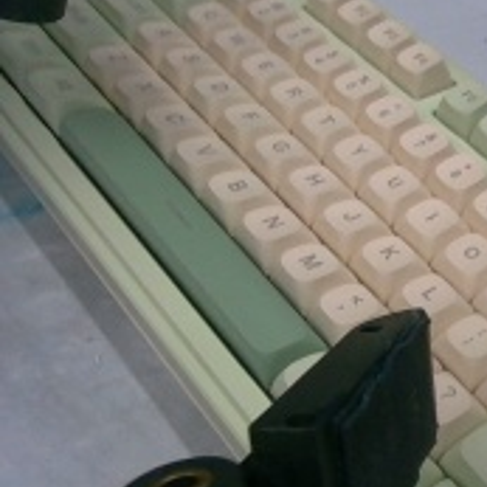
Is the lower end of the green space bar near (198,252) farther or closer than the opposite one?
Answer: Closer
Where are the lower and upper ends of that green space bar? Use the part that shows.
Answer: (297,367) and (76,112)
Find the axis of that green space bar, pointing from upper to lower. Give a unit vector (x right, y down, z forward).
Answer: x=0.45, y=0.56, z=-0.69
